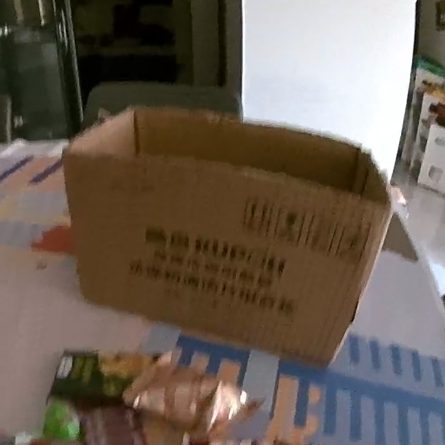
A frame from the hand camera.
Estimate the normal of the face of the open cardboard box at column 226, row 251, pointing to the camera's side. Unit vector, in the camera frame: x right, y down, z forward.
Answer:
(-0.23, 0.46, -0.85)
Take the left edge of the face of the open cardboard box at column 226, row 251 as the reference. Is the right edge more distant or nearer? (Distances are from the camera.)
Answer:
nearer
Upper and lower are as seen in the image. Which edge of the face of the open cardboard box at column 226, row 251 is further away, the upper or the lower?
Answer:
lower
